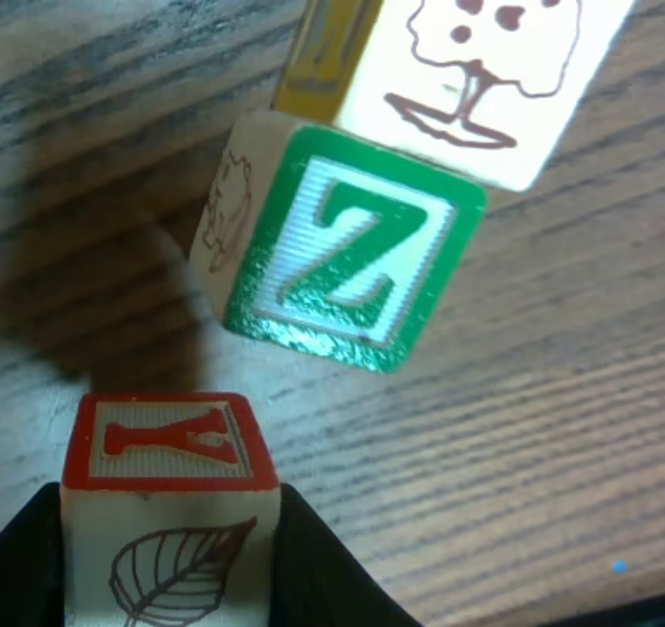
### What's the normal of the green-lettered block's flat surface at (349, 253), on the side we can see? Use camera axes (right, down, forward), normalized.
[0.33, 0.39, -0.86]

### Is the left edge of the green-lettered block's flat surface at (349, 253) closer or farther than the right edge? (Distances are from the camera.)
Closer

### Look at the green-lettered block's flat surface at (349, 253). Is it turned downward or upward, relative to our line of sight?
Downward

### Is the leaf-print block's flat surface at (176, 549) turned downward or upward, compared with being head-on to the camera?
Downward

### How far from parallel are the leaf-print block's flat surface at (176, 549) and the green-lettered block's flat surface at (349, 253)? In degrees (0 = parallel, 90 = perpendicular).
8 degrees

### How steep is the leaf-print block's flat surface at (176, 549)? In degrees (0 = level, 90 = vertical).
9 degrees

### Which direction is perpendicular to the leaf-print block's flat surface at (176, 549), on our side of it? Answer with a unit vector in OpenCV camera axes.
[0.31, 0.25, -0.92]

